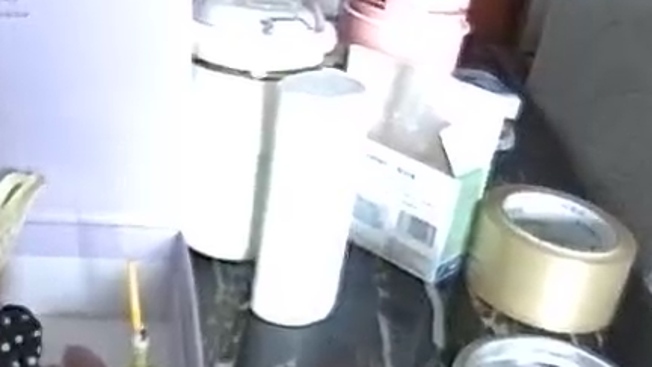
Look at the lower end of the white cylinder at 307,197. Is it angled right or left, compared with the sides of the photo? left
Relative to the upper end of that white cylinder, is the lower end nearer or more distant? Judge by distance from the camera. more distant
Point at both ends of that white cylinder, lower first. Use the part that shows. 287,326 and 325,68
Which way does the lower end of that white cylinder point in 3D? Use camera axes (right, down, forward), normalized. x=-0.15, y=0.90, z=0.41
